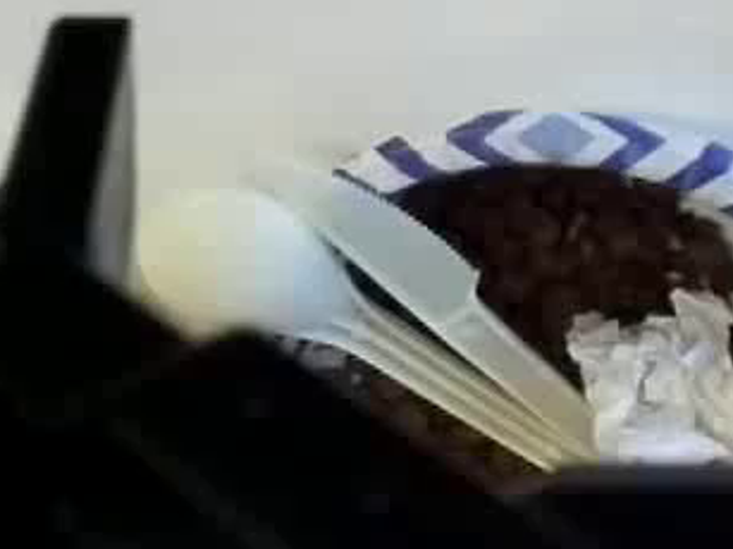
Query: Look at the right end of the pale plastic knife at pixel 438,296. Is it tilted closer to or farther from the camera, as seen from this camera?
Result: Farther from the camera
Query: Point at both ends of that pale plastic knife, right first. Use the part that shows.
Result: 600,443 and 284,156
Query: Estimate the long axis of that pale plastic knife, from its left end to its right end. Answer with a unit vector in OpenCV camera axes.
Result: x=0.62, y=0.54, z=0.57
